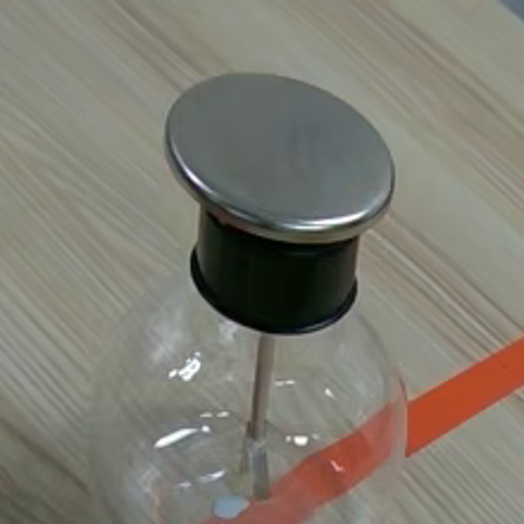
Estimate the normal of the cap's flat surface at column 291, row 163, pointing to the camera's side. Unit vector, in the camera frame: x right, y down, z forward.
(0.10, -0.70, -0.71)

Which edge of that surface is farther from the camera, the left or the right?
Right.

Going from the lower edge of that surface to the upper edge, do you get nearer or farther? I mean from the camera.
Farther.

